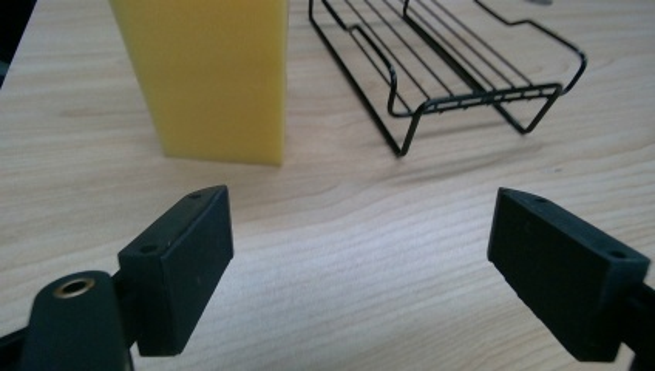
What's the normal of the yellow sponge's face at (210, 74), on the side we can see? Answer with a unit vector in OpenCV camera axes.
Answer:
[-0.02, 0.77, -0.64]
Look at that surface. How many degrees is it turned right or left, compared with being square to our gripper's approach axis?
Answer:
1 degree left
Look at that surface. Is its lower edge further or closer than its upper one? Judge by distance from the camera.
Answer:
Further
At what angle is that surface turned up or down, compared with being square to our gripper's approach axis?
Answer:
32 degrees down
